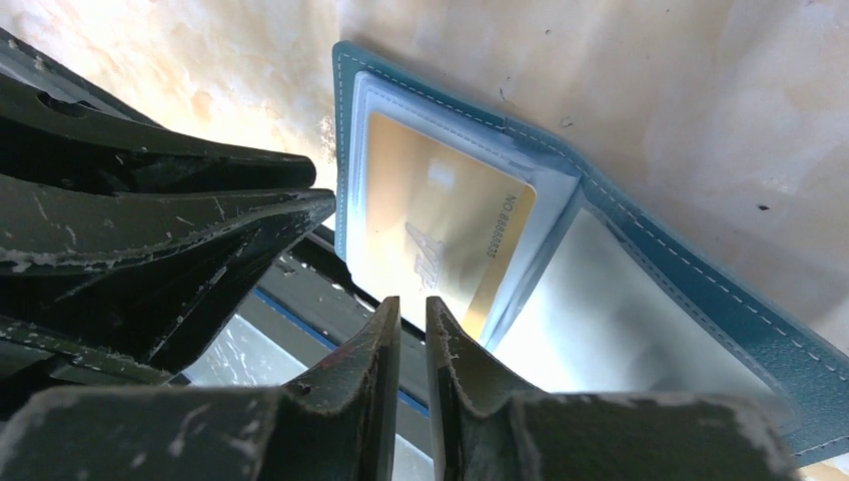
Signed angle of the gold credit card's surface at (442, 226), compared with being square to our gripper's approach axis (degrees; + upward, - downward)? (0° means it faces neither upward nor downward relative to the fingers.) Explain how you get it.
Normal (right, down, forward): [-0.55, 0.53, -0.65]
Fingers: [0.00, -0.76, 0.65]
Result: 10
